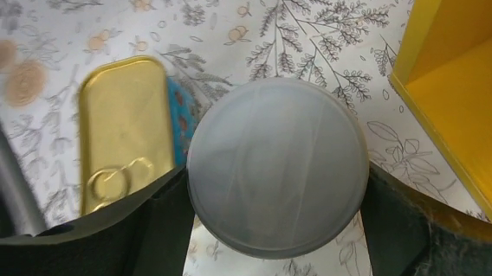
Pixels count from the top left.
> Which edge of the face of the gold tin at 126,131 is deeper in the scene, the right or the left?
Left
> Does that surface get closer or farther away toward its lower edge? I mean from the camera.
Closer
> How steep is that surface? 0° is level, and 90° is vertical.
2 degrees
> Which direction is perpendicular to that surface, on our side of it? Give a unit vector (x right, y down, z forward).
(-0.26, -0.21, -0.94)
